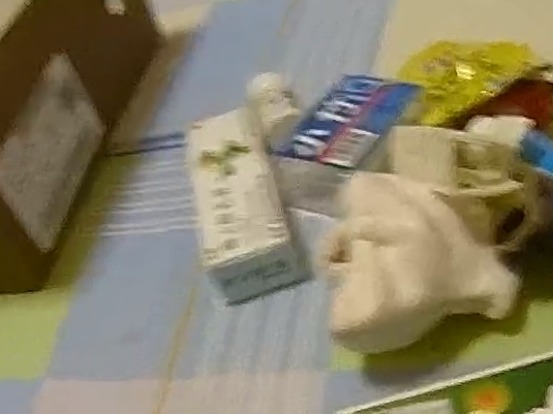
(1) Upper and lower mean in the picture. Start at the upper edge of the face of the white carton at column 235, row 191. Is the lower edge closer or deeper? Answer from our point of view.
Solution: closer
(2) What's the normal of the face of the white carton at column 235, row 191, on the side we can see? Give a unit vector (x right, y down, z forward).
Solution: x=-0.27, y=-0.73, z=-0.63
